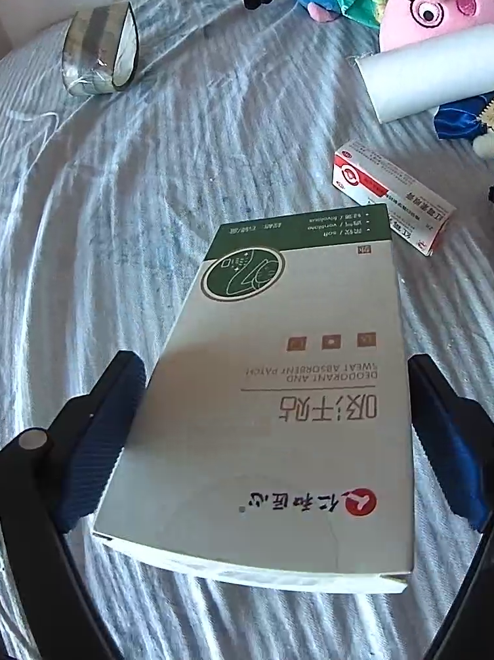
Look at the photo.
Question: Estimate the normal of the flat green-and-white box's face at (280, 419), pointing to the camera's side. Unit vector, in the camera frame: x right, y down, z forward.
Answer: [-0.27, -0.71, -0.66]

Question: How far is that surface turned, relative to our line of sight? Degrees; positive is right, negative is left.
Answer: -15

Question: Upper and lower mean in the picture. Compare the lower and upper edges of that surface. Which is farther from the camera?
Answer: The upper edge

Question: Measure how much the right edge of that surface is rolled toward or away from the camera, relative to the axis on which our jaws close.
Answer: 14° toward the camera

